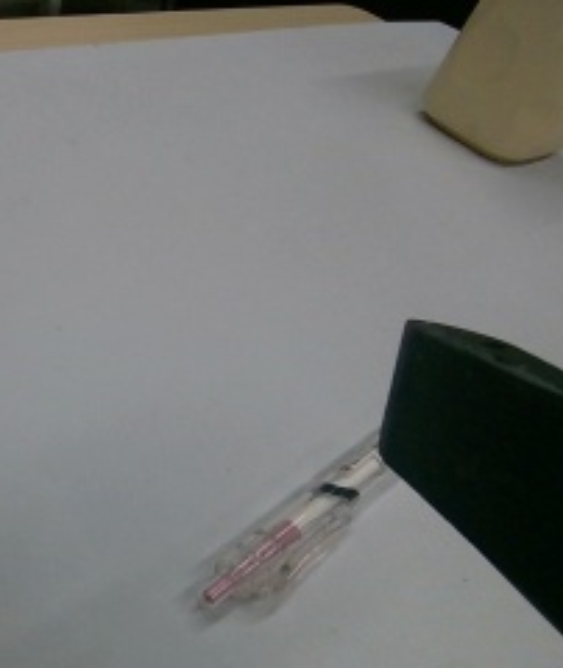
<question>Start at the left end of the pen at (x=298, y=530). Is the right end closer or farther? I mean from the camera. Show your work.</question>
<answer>Ends: right (x=387, y=446); left (x=210, y=612)
Axis, left to right (right, down, forward): x=0.55, y=-0.36, z=0.76
Result: farther</answer>
